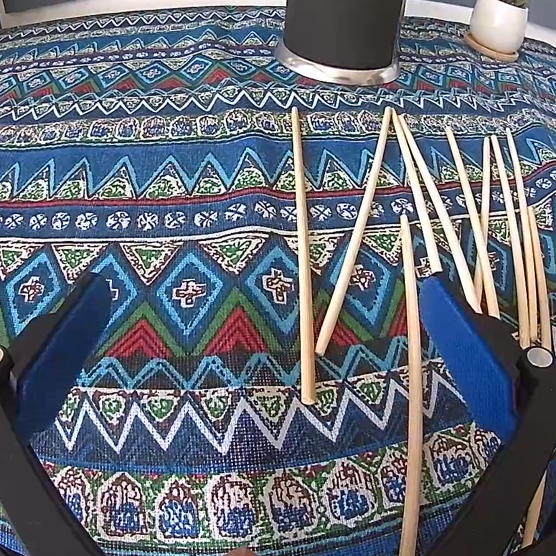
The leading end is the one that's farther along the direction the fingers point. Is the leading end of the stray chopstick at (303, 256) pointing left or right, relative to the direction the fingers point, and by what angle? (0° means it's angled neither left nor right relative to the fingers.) 3° right
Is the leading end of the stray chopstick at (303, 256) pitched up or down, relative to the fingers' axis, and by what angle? 24° up
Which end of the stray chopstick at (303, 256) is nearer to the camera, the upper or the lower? the lower end
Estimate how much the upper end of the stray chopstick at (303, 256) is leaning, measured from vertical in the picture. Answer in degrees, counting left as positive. 3
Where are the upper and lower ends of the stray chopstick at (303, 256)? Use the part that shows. (295, 107) and (308, 403)
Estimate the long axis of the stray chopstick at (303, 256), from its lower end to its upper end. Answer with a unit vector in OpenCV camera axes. x=0.01, y=-0.82, z=0.57
